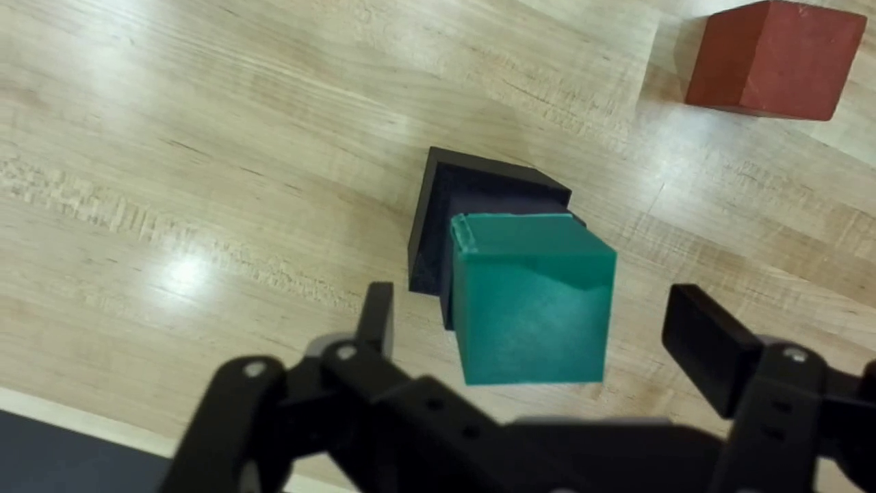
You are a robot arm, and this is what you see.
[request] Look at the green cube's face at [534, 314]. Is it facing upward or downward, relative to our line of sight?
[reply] Down
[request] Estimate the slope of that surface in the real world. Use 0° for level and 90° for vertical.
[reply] 2°
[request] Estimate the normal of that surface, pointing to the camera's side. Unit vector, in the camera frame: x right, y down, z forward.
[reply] x=0.00, y=0.28, z=-0.96
